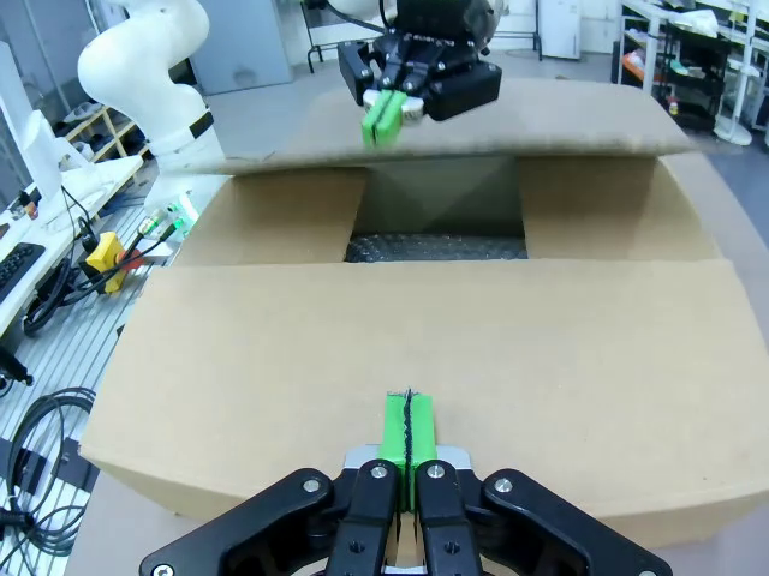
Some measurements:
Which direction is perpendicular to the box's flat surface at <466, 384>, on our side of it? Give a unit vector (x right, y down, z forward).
[-0.14, -0.67, -0.73]
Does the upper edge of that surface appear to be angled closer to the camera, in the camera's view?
no
